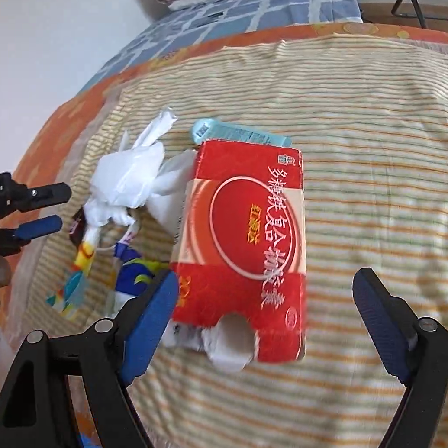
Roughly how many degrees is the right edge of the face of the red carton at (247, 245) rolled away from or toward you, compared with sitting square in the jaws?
5° away.
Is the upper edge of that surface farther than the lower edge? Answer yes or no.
Yes.
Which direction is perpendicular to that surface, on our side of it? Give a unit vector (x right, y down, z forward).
[-0.05, -0.43, -0.90]
